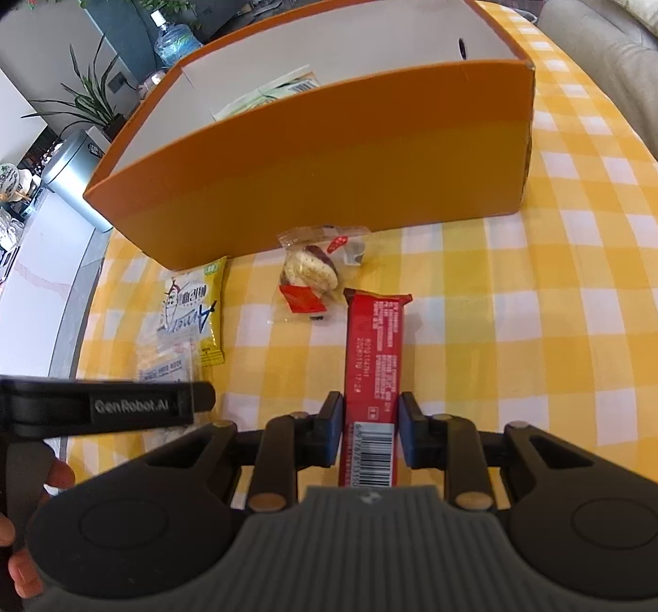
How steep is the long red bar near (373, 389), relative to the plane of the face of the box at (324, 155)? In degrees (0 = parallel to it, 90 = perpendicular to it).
81 degrees
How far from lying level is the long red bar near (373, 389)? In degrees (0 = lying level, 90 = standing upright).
5 degrees
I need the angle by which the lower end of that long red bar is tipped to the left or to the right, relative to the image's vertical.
To the left by 4 degrees
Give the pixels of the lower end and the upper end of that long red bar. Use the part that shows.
(367, 487) and (379, 290)
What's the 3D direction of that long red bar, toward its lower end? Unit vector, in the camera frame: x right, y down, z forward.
x=-0.10, y=0.94, z=-0.33
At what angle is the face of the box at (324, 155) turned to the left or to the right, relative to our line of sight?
To the left by 5 degrees
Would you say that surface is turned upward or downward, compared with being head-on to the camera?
Downward
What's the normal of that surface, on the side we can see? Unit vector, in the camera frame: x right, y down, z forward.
x=-0.03, y=0.89, z=-0.45
